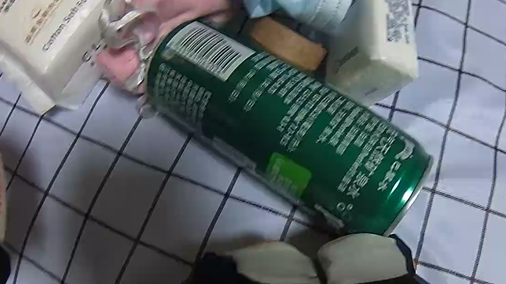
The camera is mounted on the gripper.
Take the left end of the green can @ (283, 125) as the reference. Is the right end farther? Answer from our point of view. no
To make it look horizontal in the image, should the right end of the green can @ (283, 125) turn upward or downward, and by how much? turn it upward by 31 degrees
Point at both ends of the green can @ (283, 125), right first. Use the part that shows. (409, 206) and (154, 50)
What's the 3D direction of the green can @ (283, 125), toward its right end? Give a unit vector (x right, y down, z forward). [0.80, 0.51, -0.32]
